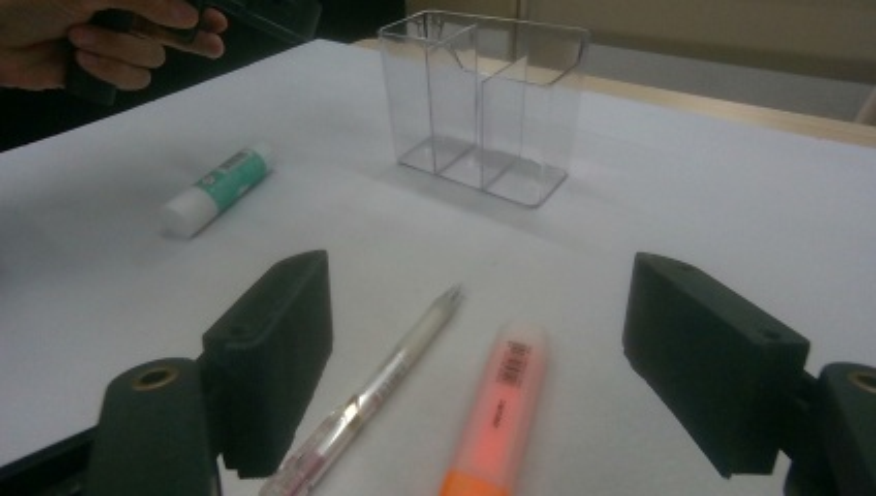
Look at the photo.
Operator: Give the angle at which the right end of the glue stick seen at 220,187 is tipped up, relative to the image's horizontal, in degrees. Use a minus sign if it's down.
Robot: 37
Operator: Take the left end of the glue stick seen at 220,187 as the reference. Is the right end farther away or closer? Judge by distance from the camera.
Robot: Farther away.
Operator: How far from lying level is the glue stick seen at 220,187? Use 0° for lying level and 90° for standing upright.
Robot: 0 degrees.
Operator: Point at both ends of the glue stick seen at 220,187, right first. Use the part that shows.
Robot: 270,149 and 166,228
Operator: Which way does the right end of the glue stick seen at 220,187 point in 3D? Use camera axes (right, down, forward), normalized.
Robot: (0.36, -0.62, 0.69)
